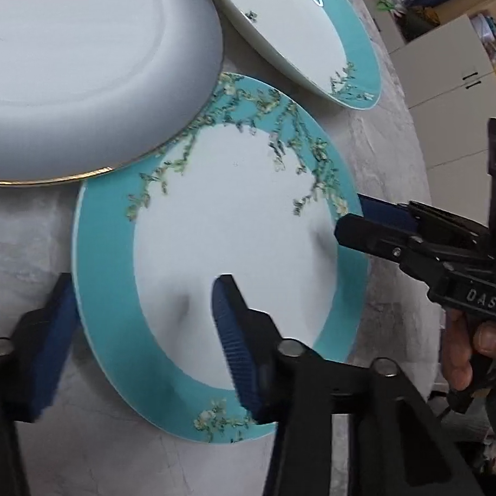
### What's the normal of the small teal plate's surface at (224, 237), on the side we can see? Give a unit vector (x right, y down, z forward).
(0.65, -0.12, -0.75)

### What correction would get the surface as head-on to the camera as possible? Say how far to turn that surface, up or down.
turn it down by 10°

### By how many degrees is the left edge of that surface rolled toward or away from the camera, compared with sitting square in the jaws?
toward the camera by 22°

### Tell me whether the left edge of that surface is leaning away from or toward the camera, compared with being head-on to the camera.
toward the camera

